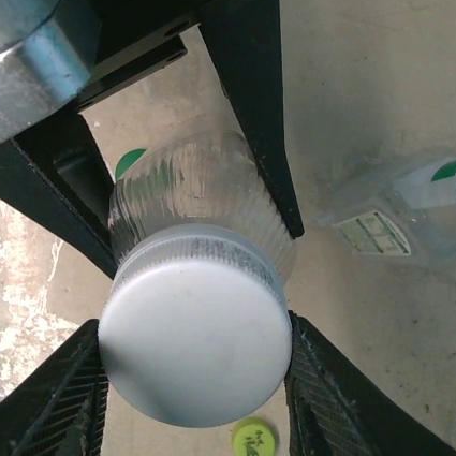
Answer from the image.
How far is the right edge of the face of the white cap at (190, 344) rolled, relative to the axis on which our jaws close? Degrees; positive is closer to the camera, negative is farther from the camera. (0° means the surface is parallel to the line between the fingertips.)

3

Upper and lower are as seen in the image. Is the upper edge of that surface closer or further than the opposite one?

Closer

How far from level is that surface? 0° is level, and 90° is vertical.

21 degrees

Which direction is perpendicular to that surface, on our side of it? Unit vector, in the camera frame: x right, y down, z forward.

x=0.02, y=0.28, z=-0.96

